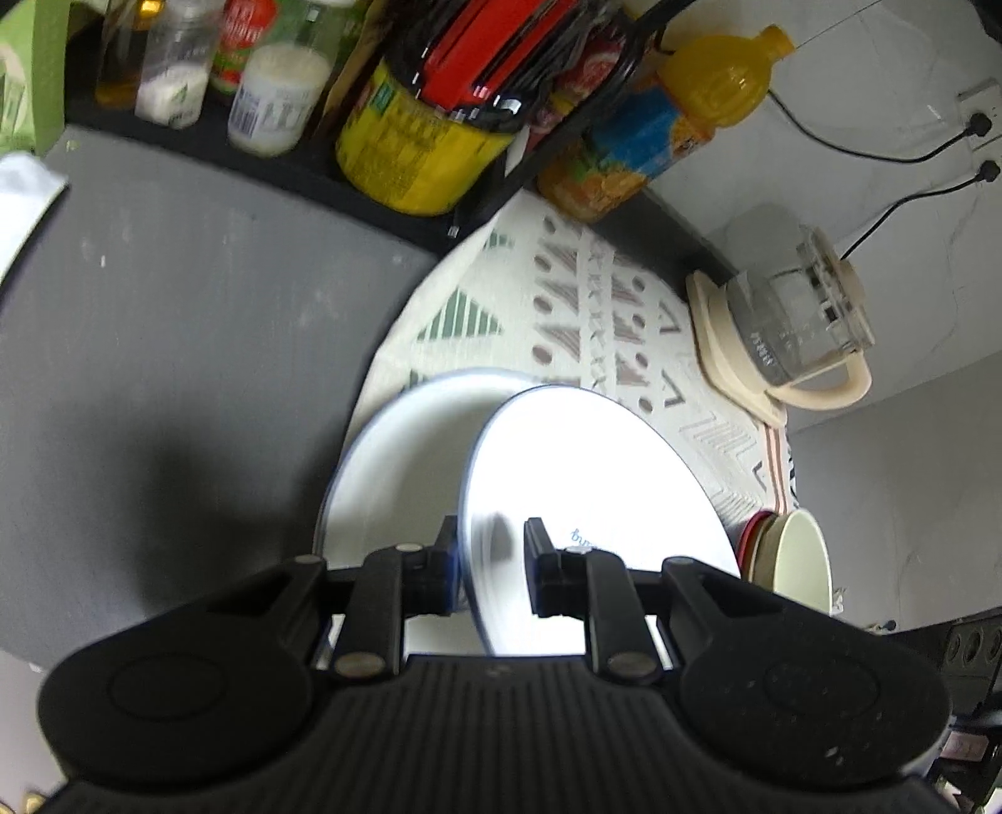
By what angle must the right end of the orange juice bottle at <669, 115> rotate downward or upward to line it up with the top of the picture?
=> Turn it down by 37°
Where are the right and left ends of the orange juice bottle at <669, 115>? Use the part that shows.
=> <785, 33> and <556, 208>
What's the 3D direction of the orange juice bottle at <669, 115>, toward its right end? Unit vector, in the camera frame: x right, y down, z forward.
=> (0.62, -0.38, -0.69)
